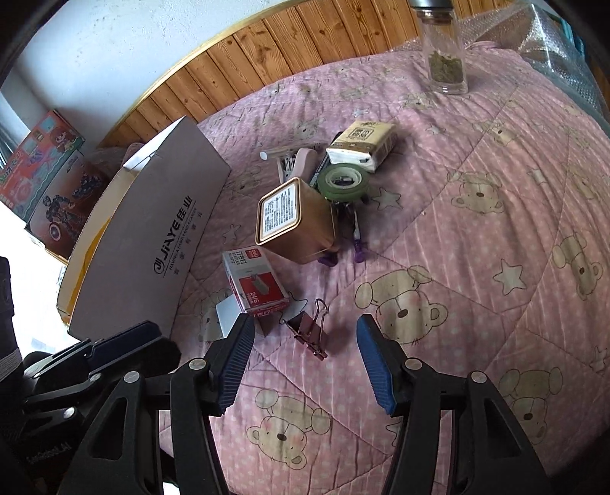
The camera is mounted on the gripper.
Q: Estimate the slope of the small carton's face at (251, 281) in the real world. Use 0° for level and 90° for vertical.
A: 39 degrees
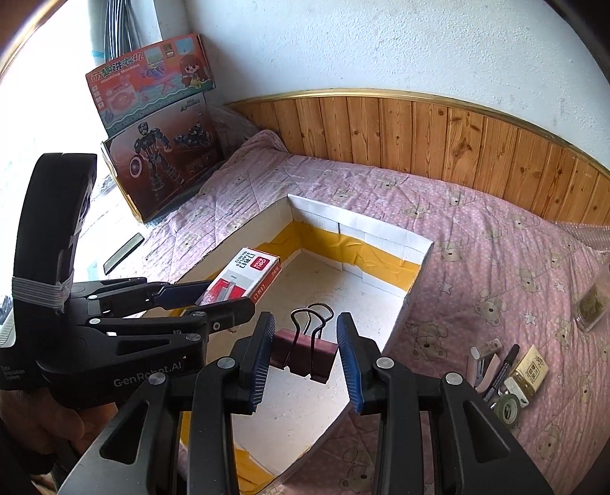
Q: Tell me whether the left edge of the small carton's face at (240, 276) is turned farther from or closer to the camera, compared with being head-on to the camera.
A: Farther
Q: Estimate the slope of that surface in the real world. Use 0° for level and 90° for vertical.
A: 2 degrees
